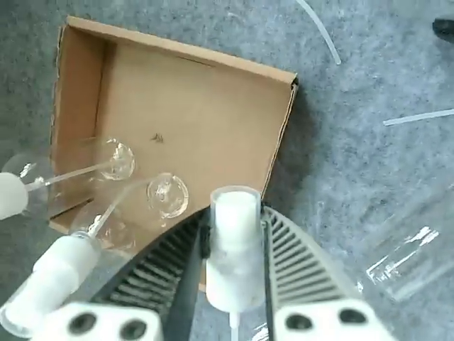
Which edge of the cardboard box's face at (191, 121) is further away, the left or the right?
Left

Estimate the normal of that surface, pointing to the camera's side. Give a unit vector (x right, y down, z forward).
x=-0.27, y=0.21, z=-0.94

